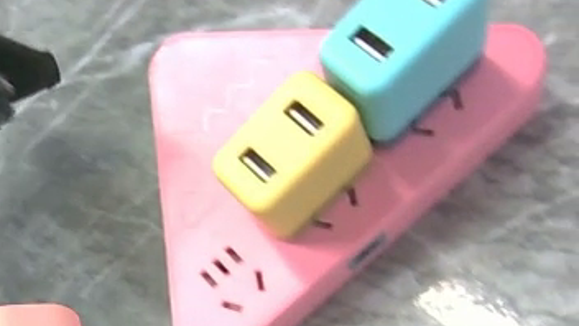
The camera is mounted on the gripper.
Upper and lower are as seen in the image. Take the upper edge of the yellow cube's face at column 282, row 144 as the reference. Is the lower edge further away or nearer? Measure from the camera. nearer
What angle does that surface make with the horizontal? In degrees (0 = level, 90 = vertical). 13°
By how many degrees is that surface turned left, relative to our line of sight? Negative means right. 14
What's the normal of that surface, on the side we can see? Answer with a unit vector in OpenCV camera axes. x=-0.21, y=-0.29, z=-0.93
